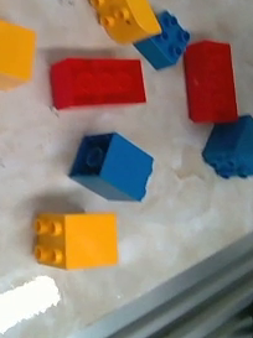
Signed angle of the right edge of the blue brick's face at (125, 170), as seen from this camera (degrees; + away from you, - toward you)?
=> 42
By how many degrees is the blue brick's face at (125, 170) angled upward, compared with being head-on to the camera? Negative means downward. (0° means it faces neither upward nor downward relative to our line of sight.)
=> 2
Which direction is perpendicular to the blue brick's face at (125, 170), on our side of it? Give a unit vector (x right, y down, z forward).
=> [0.67, -0.02, -0.75]
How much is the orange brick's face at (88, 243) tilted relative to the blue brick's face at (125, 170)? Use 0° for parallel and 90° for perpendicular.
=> 2°
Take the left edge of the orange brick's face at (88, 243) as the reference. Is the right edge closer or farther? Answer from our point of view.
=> farther
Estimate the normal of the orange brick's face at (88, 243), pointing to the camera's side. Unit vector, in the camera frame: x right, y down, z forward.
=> [0.65, -0.05, -0.76]
